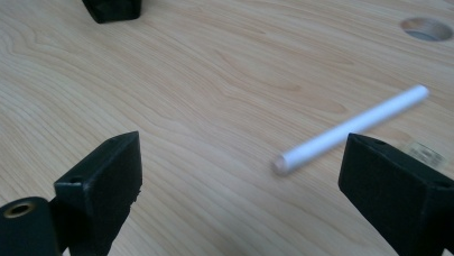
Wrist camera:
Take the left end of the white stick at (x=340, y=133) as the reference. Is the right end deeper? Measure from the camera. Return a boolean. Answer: true
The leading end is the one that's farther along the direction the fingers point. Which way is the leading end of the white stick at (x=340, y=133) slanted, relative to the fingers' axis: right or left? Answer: right
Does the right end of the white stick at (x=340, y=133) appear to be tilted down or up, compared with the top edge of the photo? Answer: up
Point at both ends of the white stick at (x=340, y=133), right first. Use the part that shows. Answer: (x=426, y=89) and (x=273, y=168)
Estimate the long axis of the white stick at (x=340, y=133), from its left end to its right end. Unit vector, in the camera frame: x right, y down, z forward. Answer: [0.87, -0.38, 0.30]
